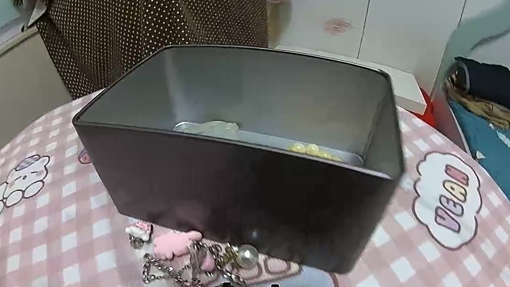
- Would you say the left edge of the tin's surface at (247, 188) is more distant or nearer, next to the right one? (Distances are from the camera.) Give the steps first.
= Normal (right, down, forward): [-0.29, 0.59, -0.75]
Result: More distant.
